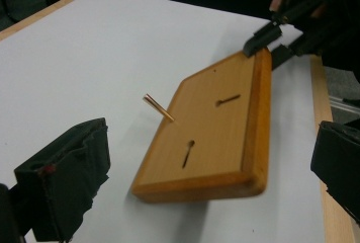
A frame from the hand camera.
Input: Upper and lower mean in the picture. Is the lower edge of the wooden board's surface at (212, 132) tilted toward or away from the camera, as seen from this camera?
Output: Toward.
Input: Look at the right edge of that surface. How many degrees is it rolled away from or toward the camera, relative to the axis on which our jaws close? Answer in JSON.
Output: {"direction": "toward", "degrees": 34}
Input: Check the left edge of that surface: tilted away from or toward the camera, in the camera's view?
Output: Away.
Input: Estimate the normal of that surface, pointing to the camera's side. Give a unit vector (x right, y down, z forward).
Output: (-0.58, -0.65, -0.49)
